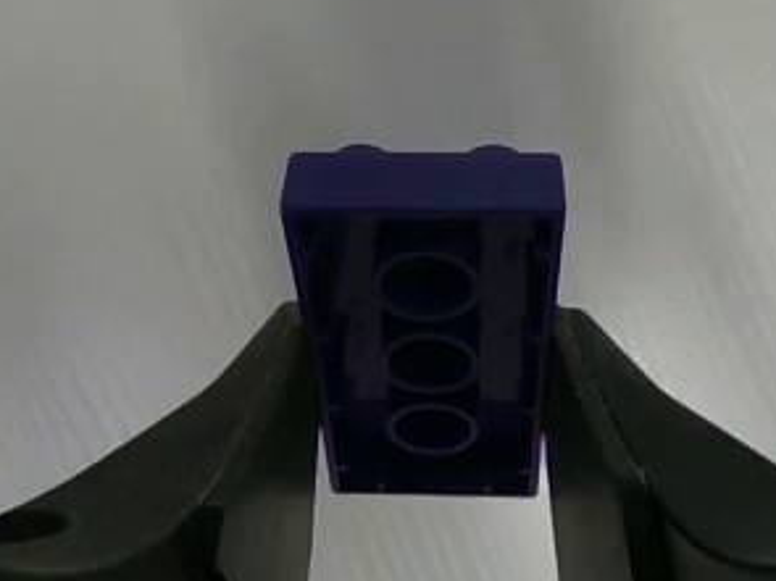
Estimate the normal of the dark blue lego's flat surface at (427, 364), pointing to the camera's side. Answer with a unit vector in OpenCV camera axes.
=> [-0.04, 0.77, -0.63]
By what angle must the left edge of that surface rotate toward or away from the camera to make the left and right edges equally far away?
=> turn it toward the camera by 1°
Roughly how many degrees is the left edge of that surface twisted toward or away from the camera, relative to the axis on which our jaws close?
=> 0°
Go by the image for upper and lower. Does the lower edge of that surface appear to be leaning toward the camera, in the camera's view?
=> no
